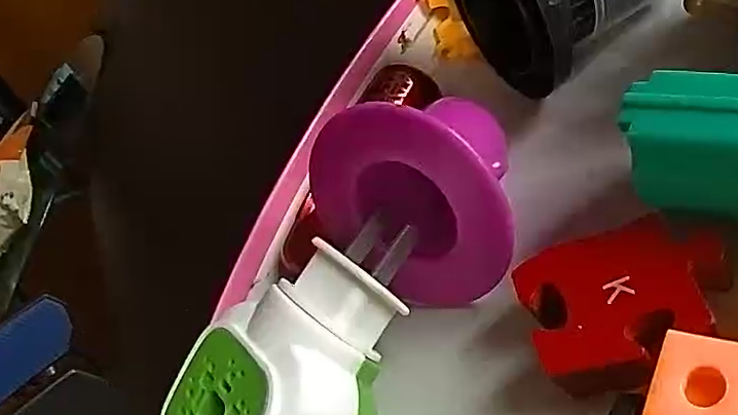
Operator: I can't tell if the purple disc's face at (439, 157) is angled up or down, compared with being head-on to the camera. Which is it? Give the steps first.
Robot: Normal (right, down, forward): [-0.51, 0.52, -0.68]
Result: Down
